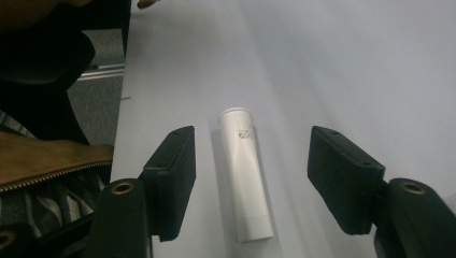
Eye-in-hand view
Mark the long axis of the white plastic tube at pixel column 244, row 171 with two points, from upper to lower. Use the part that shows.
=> column 232, row 108 and column 256, row 240
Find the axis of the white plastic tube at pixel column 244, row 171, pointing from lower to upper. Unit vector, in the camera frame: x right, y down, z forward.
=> x=-0.14, y=-0.86, z=0.48
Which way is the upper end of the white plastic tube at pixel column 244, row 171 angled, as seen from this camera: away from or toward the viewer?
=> Away.
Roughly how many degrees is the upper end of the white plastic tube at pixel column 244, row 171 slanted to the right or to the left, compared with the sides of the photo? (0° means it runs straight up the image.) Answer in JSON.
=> {"direction": "left", "degrees": 10}
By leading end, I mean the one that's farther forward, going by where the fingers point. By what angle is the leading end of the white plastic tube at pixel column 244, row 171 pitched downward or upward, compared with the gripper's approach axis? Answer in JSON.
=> {"direction": "up", "degrees": 43}
